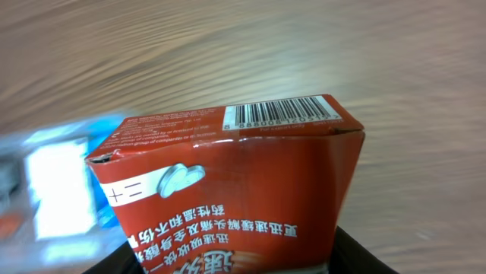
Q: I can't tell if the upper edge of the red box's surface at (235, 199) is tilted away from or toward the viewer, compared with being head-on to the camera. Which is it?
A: toward
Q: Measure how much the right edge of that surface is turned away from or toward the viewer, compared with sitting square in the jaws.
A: away by 1°
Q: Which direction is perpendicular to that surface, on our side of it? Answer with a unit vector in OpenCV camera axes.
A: x=0.02, y=0.38, z=-0.93
